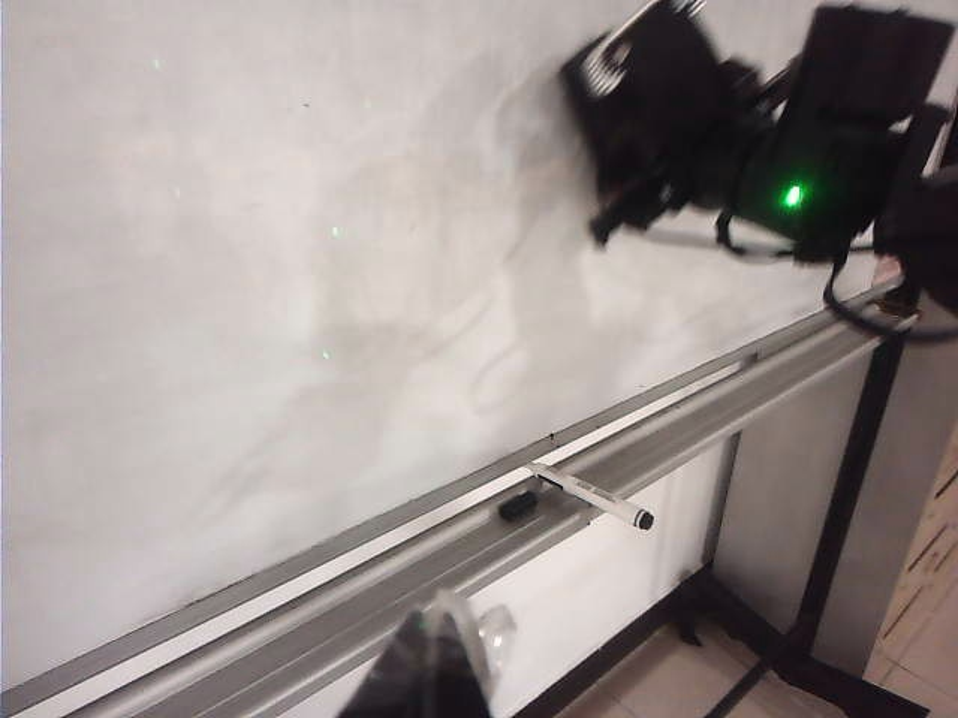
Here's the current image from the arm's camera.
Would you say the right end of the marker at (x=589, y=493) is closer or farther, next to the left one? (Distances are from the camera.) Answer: Closer
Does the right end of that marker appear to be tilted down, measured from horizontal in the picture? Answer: Yes
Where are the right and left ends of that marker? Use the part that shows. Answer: (x=652, y=524) and (x=528, y=463)
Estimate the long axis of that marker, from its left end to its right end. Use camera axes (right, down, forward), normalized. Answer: [0.70, 0.27, -0.66]
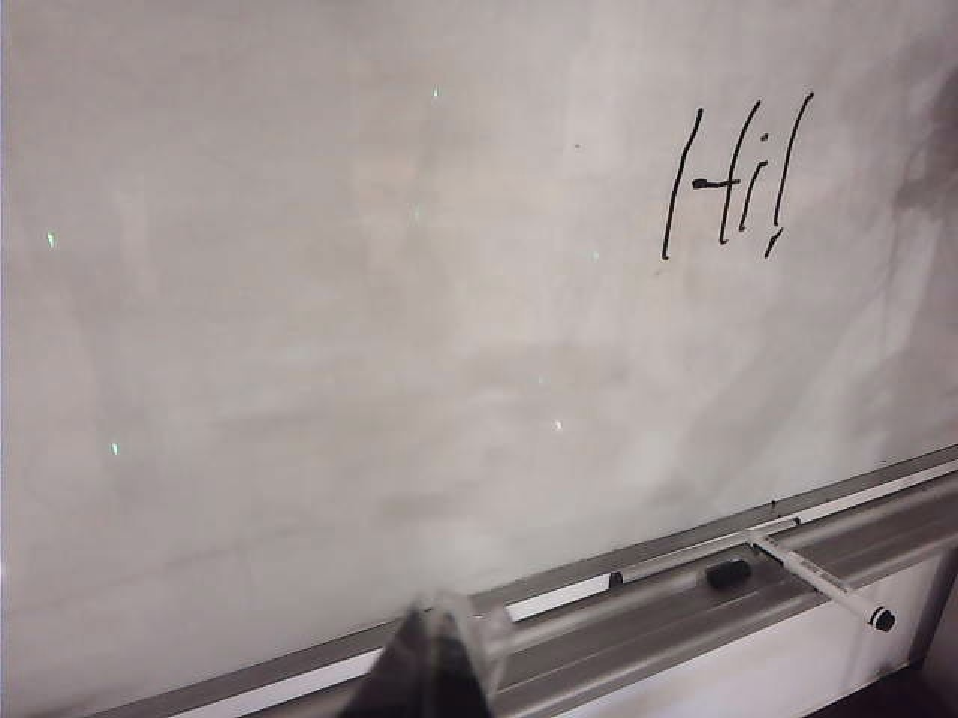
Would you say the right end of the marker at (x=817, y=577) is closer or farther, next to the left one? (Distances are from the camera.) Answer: Closer
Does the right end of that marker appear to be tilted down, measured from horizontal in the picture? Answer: Yes
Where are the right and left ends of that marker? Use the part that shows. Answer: (x=892, y=625) and (x=748, y=534)
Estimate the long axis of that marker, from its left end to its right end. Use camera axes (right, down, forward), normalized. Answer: [0.48, 0.29, -0.82]
